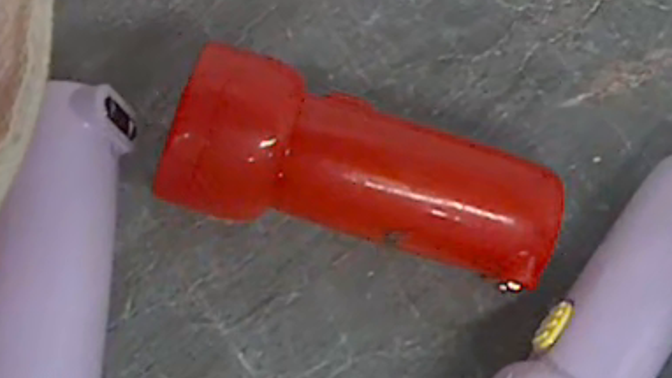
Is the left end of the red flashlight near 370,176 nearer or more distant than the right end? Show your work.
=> Ends: left 174,115; right 558,235
Axis, right to left (right, down, forward): x=-0.94, y=-0.30, z=-0.13
Result: Nearer.
